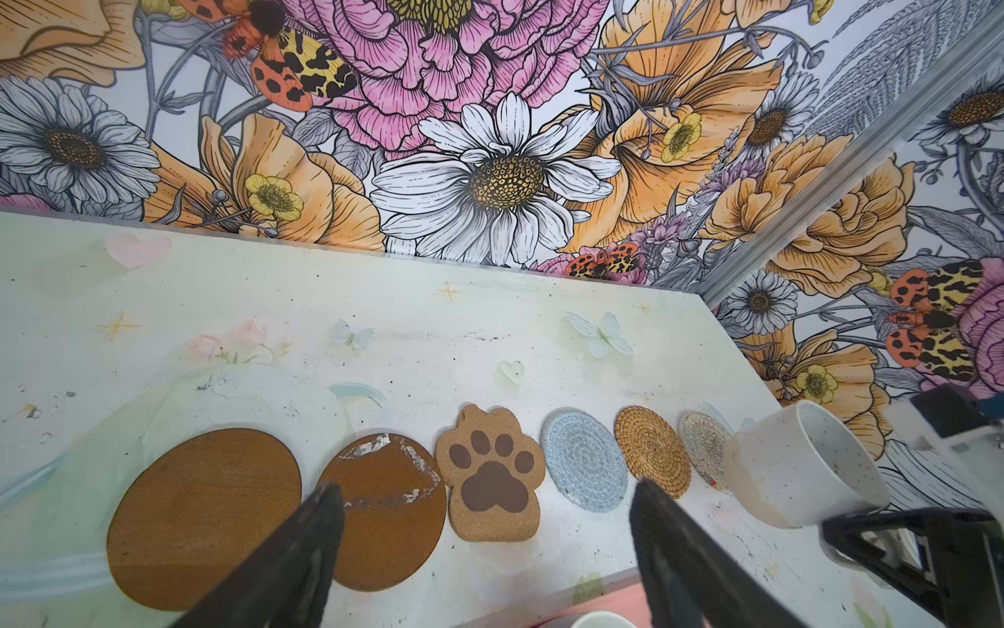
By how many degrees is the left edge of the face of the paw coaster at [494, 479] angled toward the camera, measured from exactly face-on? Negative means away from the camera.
22
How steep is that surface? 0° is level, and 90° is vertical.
1 degree
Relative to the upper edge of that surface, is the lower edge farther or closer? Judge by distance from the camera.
Closer
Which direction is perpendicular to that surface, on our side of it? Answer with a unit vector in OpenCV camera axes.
(0.37, -0.64, -0.67)
